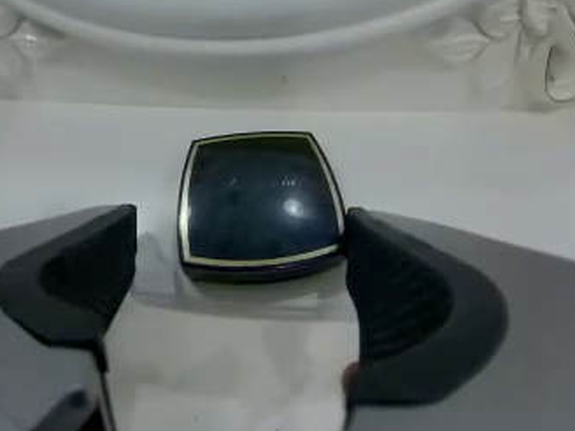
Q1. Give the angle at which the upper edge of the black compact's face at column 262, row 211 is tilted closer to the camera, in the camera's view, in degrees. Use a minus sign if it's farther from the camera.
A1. -21

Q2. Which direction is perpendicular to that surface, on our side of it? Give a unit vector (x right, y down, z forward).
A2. (0.09, -0.35, -0.93)

